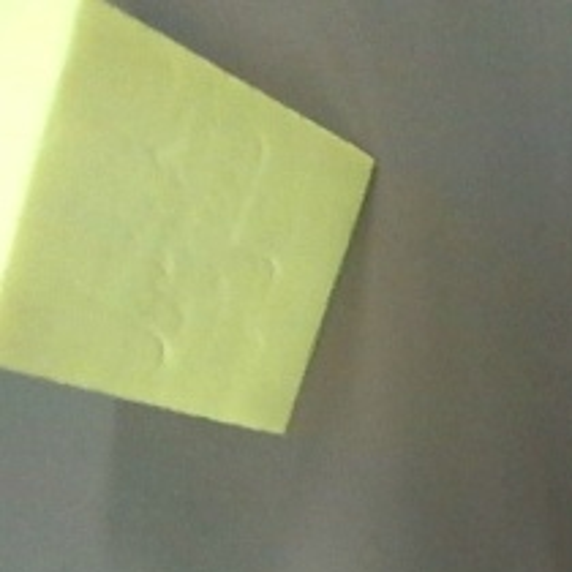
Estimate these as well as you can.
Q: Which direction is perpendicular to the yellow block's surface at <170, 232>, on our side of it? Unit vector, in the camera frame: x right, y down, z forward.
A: x=0.57, y=0.22, z=-0.79
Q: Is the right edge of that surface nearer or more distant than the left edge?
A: More distant
